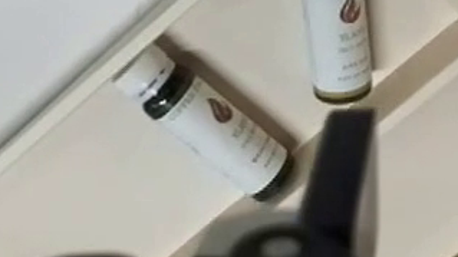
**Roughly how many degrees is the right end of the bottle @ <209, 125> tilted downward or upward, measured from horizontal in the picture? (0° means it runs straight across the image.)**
40 deg downward

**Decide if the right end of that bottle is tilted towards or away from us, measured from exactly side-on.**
away from us

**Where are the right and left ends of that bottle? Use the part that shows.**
<285, 187> and <131, 60>

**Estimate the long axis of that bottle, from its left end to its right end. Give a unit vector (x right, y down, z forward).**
x=0.74, y=0.63, z=0.22

